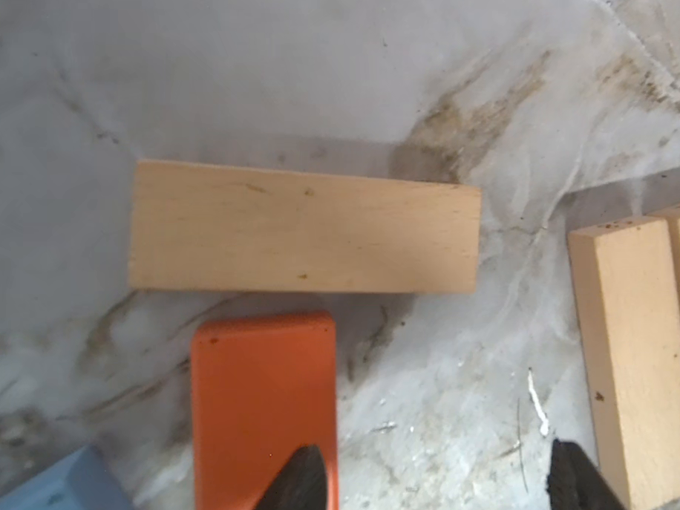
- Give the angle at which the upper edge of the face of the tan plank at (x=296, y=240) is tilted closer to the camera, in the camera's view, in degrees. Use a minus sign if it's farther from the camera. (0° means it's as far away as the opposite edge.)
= 7
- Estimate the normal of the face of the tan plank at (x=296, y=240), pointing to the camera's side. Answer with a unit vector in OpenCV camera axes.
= x=0.11, y=0.14, z=-0.98
